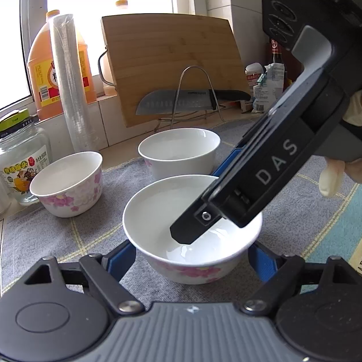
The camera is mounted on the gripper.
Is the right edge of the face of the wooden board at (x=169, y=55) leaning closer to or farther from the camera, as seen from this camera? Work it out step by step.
Normal (right, down, forward): x=0.50, y=0.09, z=-0.86
Result: farther
